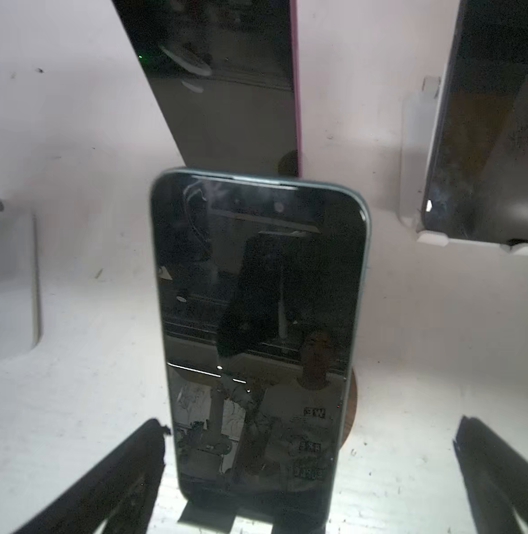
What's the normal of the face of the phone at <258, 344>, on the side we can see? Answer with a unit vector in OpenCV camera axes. [-0.27, 0.36, -0.89]
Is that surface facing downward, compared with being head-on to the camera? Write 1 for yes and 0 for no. 1
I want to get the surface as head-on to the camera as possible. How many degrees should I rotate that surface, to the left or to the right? turn it 19 deg right
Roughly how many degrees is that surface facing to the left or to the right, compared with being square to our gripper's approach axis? 7 deg left
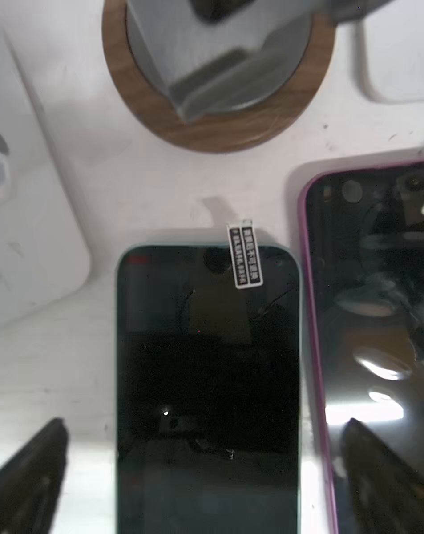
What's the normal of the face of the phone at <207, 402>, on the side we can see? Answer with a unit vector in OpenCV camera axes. [-0.02, 0.03, -1.00]
